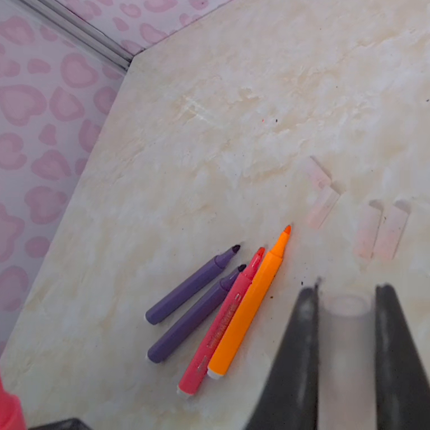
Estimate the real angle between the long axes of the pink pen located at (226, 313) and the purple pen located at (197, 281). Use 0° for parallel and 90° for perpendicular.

31°

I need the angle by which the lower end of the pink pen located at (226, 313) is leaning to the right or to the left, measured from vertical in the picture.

29° left

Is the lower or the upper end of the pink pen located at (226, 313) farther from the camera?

lower

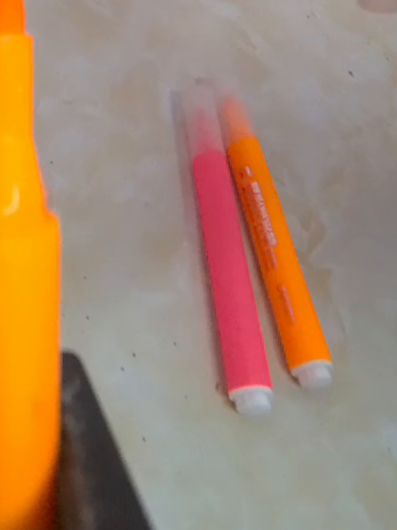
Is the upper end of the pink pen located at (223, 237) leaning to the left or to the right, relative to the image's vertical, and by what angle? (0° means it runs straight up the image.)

10° left

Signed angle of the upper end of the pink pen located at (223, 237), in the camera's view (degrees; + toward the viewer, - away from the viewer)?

-30

